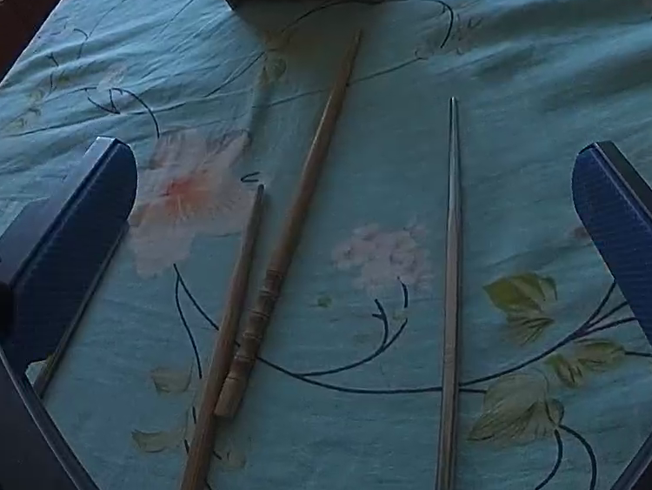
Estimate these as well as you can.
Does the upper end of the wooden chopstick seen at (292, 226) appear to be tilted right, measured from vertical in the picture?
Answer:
Yes
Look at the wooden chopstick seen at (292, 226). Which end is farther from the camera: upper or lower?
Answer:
Upper
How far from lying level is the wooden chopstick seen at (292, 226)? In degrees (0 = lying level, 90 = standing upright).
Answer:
0 deg
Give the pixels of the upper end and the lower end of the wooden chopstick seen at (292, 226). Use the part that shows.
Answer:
(359, 29) and (224, 417)
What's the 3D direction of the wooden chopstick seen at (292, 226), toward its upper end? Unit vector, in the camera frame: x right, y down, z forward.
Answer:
[0.26, -0.88, 0.39]
